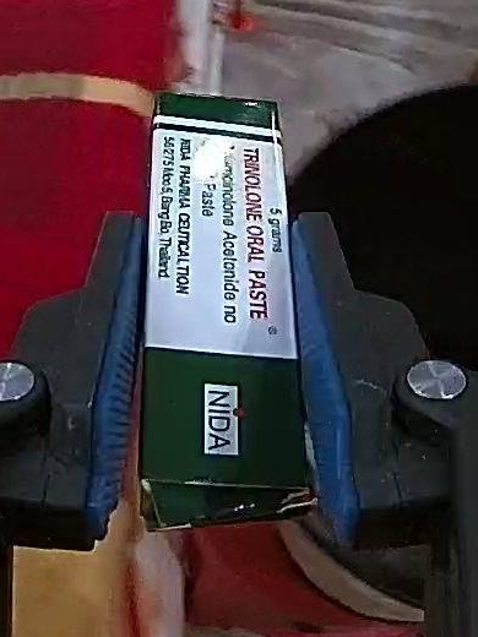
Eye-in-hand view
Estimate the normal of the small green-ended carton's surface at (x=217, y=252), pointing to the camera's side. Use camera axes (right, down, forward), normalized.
(0.13, -0.48, -0.87)
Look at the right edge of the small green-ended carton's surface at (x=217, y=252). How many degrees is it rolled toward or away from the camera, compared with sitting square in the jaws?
Away by 5 degrees.
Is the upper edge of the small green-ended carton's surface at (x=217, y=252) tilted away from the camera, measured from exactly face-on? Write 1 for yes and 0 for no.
1
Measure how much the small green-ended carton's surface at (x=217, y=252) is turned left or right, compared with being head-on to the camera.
Right by 8 degrees.
